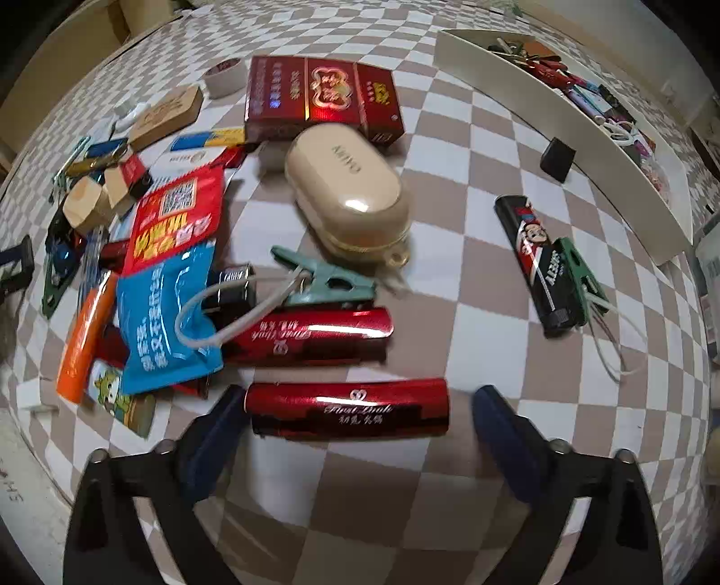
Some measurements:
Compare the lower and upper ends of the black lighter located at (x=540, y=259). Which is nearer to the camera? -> Lower
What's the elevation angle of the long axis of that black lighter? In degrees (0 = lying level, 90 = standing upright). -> 1°
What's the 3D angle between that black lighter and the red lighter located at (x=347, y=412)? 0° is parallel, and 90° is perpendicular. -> 77°
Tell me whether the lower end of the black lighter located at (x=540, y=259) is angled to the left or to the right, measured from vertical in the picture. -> Right
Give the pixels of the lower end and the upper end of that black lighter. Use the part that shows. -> (x=568, y=329) and (x=504, y=193)
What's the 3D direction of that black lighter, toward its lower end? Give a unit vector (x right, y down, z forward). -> (0.23, 0.90, -0.37)
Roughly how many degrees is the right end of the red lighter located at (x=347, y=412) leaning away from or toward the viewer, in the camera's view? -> Toward by 4°
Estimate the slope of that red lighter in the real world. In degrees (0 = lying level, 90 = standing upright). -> 2°
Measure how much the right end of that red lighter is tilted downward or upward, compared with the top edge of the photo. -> 0°
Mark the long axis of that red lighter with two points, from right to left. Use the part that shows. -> (x=449, y=406) and (x=245, y=407)
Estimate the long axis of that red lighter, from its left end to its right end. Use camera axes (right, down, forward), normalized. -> (1.00, -0.02, -0.01)
